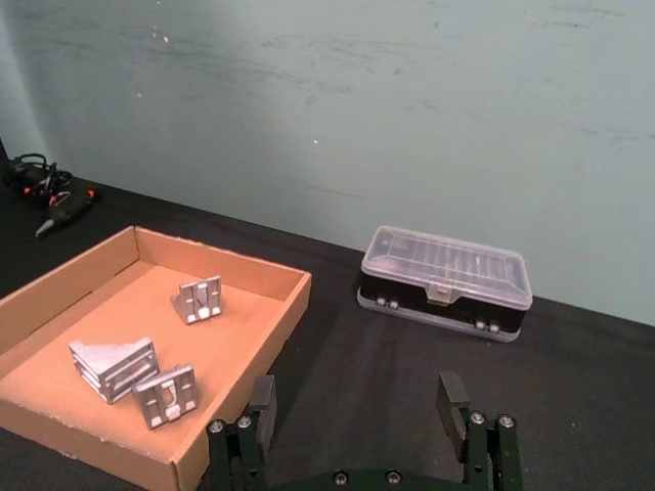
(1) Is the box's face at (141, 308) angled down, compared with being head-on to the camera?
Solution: no
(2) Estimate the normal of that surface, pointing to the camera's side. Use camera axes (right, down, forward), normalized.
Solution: (0.10, -0.86, -0.50)
